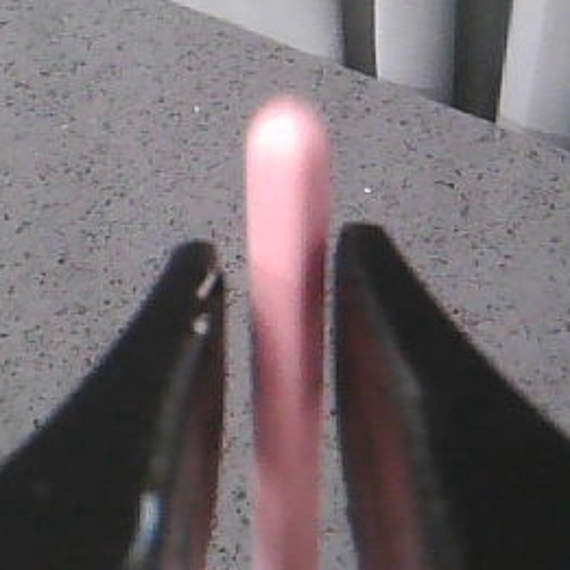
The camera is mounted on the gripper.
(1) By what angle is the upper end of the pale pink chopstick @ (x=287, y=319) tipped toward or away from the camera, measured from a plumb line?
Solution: away from the camera by 21°
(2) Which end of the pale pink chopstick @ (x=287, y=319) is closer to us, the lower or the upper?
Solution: the upper end
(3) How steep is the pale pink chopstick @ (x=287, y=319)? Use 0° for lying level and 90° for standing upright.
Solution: 69°
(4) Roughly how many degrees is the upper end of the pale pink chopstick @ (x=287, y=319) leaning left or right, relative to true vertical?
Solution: right by 3°
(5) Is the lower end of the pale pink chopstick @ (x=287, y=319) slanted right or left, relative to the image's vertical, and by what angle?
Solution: left by 1°
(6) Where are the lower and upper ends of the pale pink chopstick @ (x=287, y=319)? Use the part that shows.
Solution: (x=283, y=569) and (x=291, y=99)
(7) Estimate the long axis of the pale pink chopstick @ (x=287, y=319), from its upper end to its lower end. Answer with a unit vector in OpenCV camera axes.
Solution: (-0.02, 0.85, 0.52)
